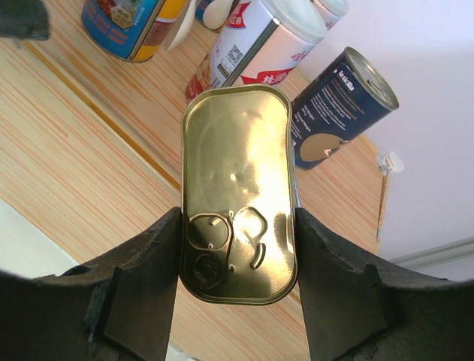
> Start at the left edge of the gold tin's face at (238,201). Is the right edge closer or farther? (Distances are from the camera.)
Closer
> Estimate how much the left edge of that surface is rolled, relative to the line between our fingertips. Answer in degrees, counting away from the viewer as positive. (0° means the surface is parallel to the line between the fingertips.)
10
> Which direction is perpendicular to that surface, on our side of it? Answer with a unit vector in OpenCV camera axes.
[-0.18, -0.20, -0.96]
